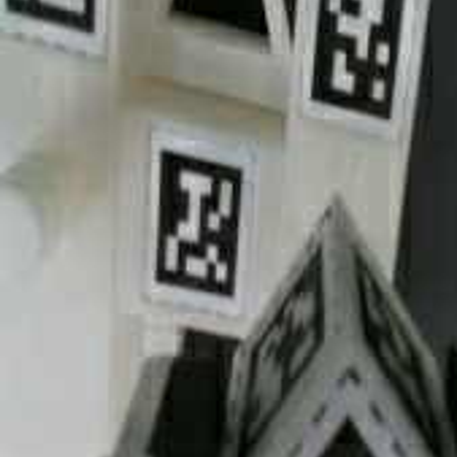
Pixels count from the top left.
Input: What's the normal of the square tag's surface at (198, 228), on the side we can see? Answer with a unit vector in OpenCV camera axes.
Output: x=-0.13, y=0.34, z=-0.93
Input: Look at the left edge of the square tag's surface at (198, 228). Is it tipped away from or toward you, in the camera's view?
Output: away
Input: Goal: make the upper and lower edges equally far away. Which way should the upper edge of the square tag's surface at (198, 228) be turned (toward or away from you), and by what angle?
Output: turn it away from me by 20°
